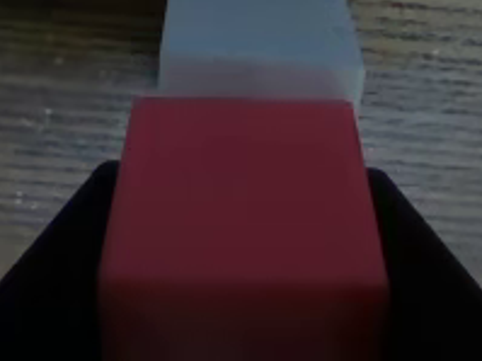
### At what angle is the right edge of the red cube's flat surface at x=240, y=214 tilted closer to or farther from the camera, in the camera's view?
4° farther

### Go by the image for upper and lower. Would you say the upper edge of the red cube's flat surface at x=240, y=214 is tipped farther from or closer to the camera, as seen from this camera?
farther

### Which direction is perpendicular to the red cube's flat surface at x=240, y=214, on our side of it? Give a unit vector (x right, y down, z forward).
[0.05, -0.70, -0.71]

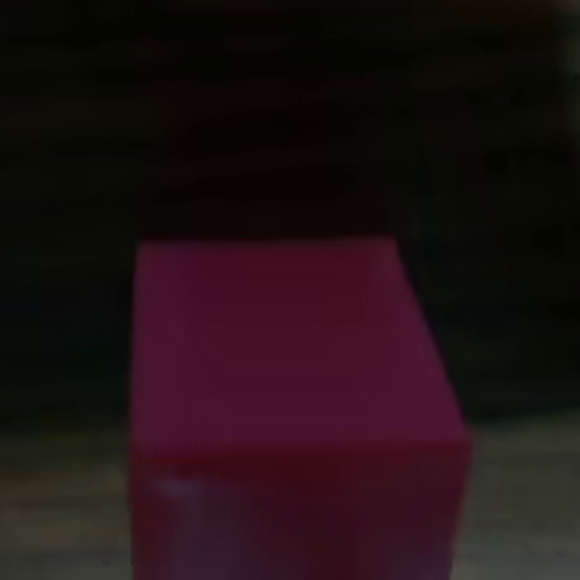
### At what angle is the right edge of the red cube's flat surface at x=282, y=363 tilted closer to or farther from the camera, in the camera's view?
3° farther

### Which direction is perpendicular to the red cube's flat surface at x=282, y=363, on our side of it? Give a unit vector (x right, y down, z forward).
[0.03, -0.82, -0.57]

